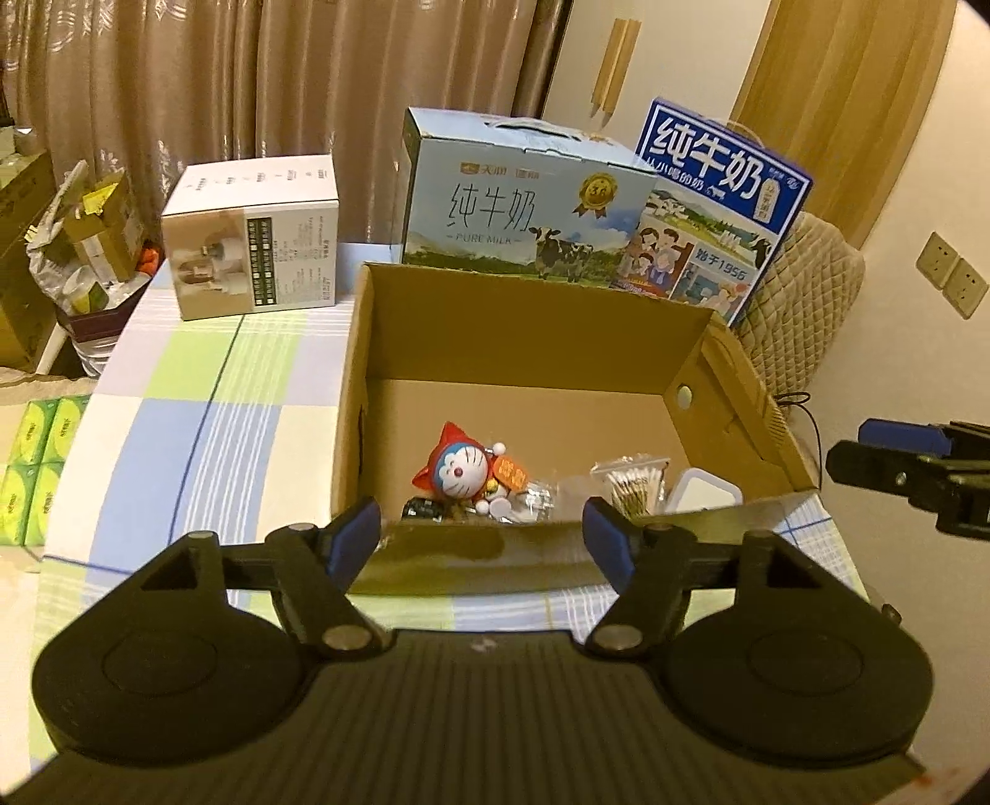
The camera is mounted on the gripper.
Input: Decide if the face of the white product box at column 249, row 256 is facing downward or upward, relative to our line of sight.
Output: Down
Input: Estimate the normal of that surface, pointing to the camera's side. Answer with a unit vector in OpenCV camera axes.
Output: [0.34, 0.75, -0.56]
